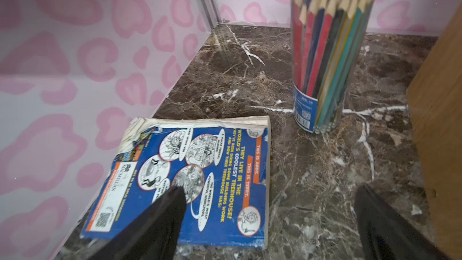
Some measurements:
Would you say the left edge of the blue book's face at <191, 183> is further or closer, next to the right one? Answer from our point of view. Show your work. Normal (right, down, forward): x=-0.29, y=-0.43, z=-0.86
Result: Further.
